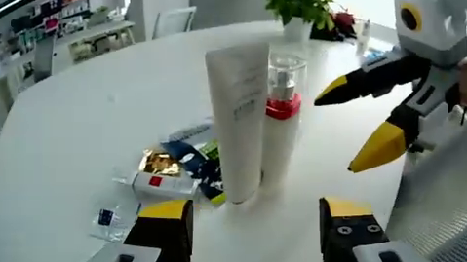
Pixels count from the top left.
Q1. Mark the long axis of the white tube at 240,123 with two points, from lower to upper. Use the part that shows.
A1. 244,202 and 236,44

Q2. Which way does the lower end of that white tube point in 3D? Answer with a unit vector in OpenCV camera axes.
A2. (0.06, 0.82, 0.57)

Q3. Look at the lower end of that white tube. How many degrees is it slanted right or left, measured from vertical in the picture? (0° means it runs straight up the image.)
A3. 3° right

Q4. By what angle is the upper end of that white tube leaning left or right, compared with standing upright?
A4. 3° left

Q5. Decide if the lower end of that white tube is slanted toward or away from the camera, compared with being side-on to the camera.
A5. away

